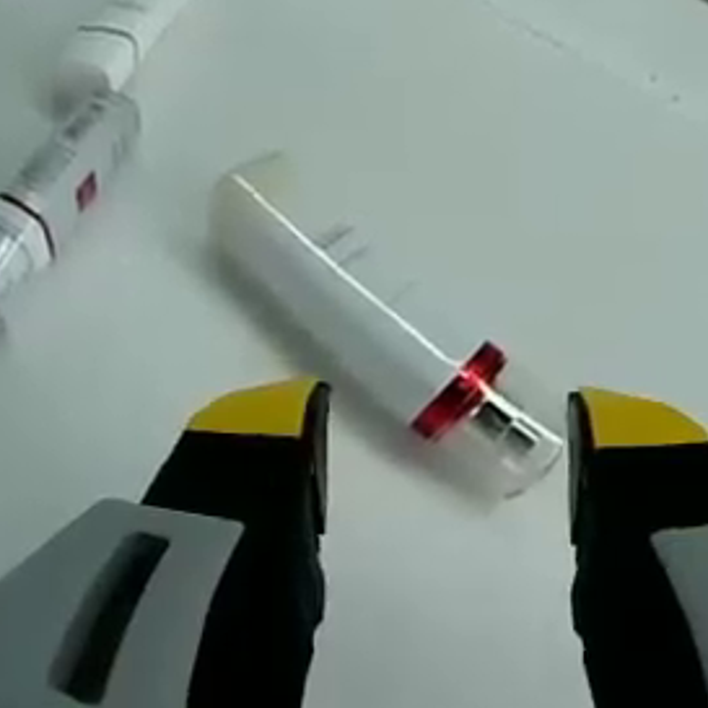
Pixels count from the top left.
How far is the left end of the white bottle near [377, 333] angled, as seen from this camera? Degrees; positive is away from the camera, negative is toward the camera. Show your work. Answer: Ends: left [223, 178]; right [545, 472]
Axis, right to left (right, down, forward): (-0.71, -0.68, 0.14)
Result: 9
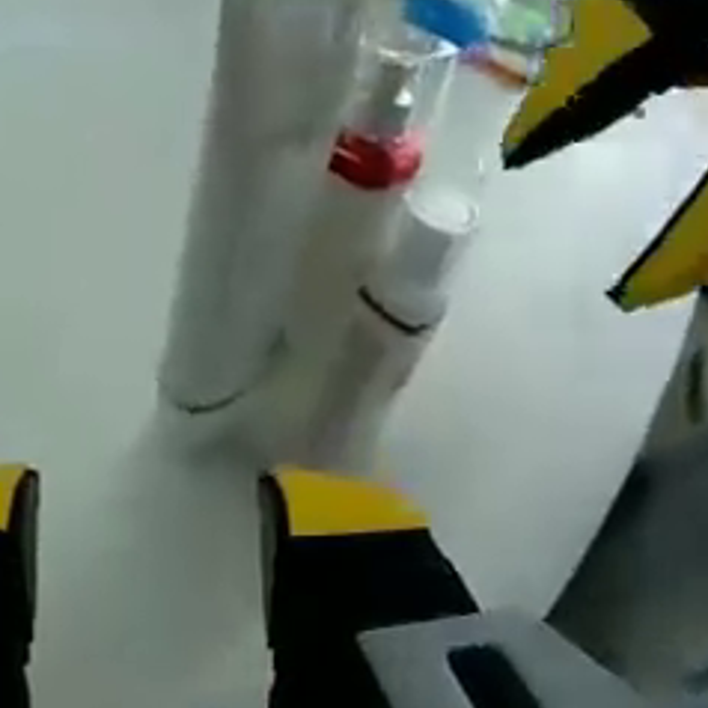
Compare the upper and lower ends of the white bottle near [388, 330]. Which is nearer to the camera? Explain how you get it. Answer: Ends: upper [445, 188]; lower [320, 467]
Axis, lower to upper (right, down, forward): (0.29, -0.68, -0.67)
Result: Upper
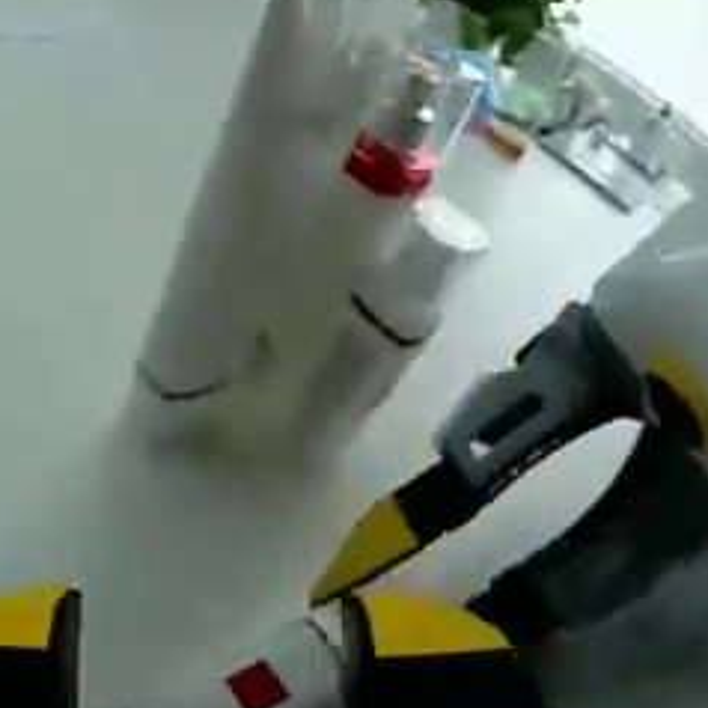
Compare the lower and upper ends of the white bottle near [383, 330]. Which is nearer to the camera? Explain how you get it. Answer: Ends: upper [460, 210]; lower [302, 447]
Axis, lower to upper (right, down, forward): (0.46, -0.69, -0.56)
Result: Upper
